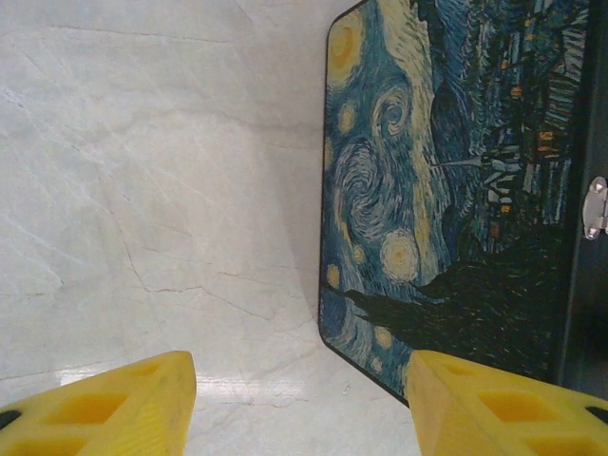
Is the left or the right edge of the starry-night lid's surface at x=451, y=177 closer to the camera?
Right.

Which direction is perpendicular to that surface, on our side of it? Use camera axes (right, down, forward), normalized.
x=-0.88, y=0.02, z=-0.47

